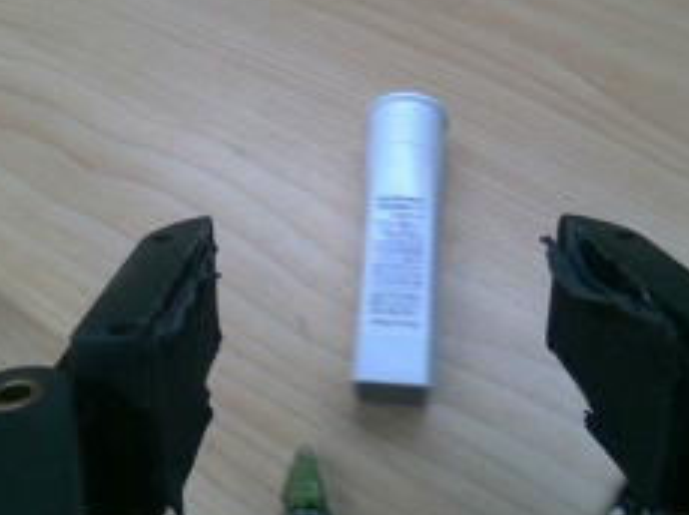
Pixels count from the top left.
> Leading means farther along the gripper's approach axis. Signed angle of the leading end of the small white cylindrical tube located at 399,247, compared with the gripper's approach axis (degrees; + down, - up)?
-42
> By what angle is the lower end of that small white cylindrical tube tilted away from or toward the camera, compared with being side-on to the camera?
toward the camera by 30°
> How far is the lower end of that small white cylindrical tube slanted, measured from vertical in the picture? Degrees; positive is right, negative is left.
-4
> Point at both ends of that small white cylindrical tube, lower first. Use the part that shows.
387,401 and 410,95
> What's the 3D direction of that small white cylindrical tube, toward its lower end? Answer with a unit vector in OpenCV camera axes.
x=-0.11, y=0.89, z=-0.45
